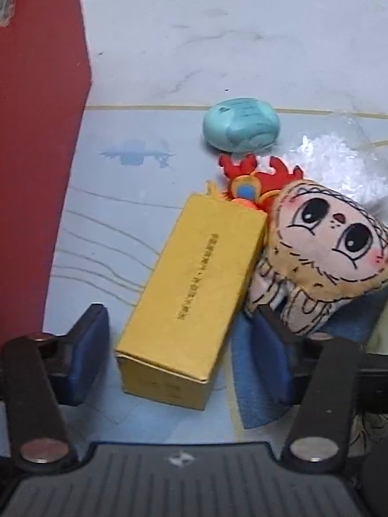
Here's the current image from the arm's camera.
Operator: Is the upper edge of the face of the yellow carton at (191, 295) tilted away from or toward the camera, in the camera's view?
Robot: Away
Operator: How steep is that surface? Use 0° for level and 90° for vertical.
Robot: 3 deg
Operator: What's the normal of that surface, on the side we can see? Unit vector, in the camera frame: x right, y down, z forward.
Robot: [0.05, -0.55, -0.84]
